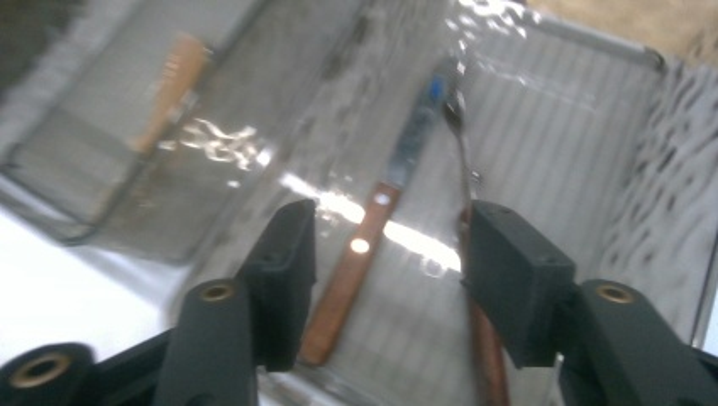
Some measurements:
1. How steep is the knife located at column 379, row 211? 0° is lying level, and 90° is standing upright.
3 degrees
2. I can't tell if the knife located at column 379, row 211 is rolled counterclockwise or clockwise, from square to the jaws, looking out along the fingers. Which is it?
clockwise
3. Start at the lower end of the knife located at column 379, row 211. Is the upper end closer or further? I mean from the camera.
further
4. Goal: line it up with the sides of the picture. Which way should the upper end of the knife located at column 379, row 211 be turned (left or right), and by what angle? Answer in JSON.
{"turn": "left", "degrees": 25}
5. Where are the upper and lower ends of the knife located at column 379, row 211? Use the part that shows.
column 449, row 57 and column 308, row 364
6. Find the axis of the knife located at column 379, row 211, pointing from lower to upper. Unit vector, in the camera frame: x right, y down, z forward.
[0.41, -0.86, 0.30]
